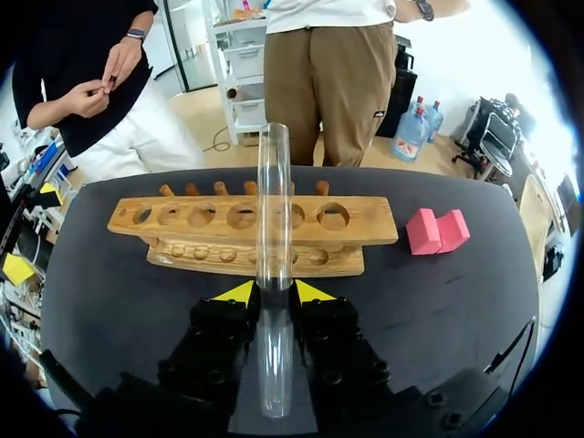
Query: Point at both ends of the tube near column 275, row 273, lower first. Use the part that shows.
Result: column 280, row 417 and column 273, row 123
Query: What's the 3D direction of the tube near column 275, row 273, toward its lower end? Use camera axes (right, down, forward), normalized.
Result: x=0.03, y=0.98, z=-0.18
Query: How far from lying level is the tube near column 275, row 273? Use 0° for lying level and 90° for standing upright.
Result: 21°
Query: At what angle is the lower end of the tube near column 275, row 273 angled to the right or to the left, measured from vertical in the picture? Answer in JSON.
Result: {"direction": "right", "degrees": 1}
